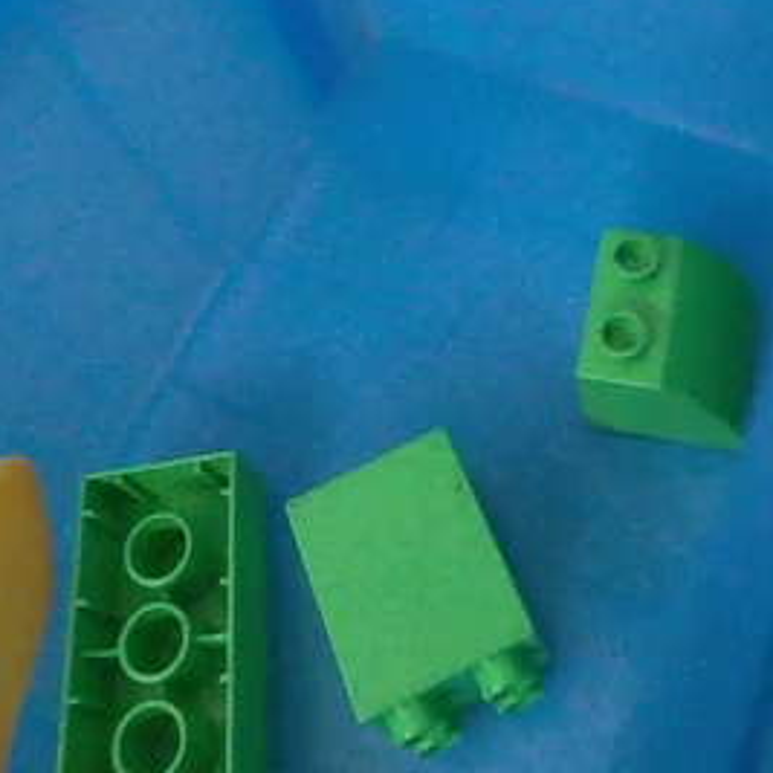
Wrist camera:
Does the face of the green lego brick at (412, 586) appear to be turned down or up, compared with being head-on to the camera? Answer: Up
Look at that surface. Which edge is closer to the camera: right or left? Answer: The right edge
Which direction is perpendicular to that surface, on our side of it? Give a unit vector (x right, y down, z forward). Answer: [-0.24, -0.30, -0.92]
